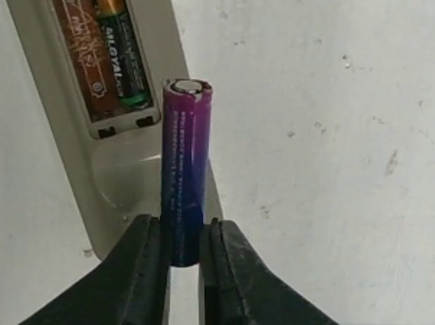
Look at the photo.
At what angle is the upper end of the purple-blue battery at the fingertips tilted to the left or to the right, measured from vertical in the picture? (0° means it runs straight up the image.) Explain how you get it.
Ends: upper (185, 80); lower (182, 265)
Result: 1° right
